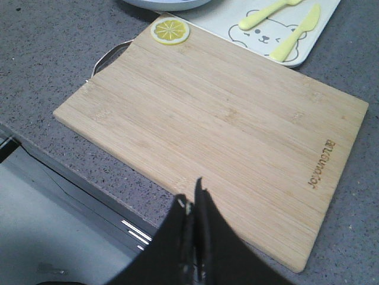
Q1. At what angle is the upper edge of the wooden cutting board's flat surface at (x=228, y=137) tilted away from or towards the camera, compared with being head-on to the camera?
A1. 32° away

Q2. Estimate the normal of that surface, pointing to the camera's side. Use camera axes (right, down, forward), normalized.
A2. [0.03, -0.50, -0.86]

